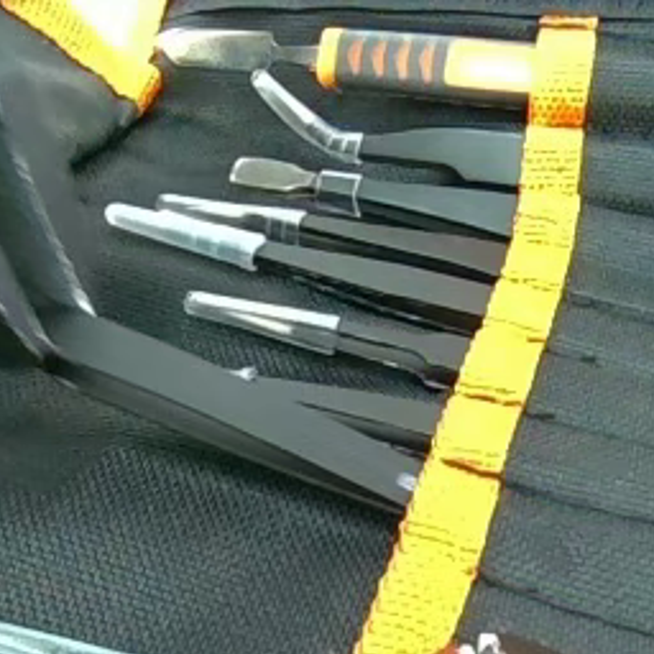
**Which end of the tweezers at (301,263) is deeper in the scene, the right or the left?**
left

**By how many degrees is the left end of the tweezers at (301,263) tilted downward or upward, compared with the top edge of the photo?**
up by 15°

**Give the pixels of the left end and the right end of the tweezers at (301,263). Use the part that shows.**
(105,212) and (486,312)

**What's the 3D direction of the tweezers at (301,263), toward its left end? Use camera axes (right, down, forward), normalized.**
(-0.92, -0.24, 0.32)

